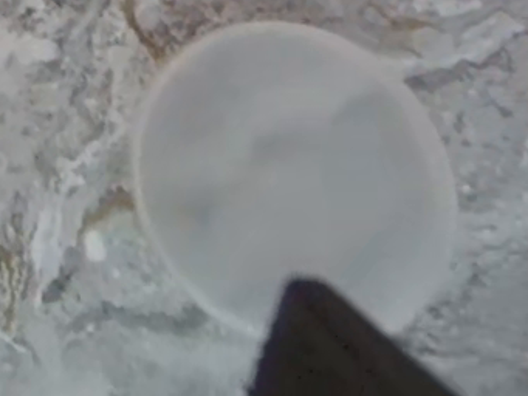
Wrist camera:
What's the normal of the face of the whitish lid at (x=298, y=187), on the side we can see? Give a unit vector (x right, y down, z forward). [0.37, 0.07, -0.93]
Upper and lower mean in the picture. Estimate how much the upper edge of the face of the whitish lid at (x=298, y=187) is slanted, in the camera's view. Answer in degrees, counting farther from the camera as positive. -3
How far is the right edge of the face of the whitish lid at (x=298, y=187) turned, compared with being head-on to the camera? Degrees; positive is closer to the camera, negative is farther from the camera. -23
